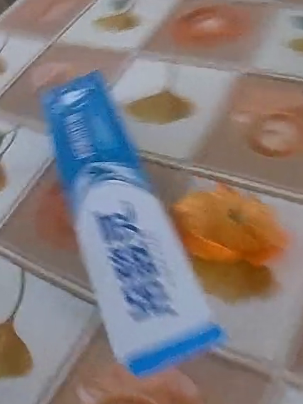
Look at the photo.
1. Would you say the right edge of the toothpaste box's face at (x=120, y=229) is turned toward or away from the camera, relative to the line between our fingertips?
Toward
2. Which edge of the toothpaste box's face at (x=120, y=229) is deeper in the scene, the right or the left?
Left
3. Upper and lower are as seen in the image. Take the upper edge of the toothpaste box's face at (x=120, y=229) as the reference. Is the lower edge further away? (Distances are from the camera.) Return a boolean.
False
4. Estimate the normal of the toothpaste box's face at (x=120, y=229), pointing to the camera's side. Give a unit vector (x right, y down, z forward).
(-0.24, -0.55, -0.80)
